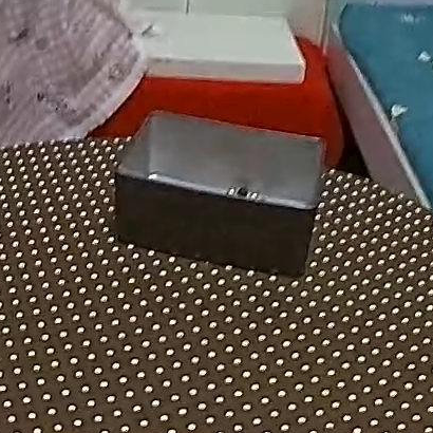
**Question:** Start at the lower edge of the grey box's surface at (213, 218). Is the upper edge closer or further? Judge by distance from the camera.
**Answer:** closer

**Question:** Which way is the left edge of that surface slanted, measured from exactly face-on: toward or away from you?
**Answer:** away

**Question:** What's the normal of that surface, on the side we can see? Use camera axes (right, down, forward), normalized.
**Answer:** [-0.21, 0.61, -0.76]

